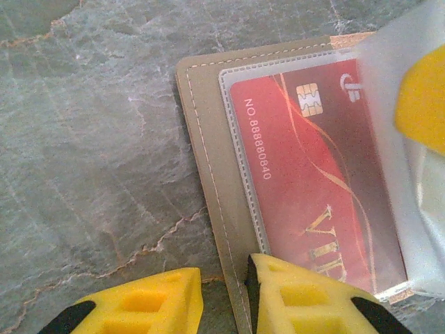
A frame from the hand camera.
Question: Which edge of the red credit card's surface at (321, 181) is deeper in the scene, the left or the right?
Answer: The right edge

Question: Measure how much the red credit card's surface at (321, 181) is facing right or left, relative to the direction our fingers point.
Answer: Right by 12 degrees

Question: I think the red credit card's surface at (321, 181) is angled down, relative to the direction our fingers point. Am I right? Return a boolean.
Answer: False

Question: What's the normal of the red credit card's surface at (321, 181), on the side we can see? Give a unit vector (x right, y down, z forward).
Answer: [0.18, 0.01, -0.98]

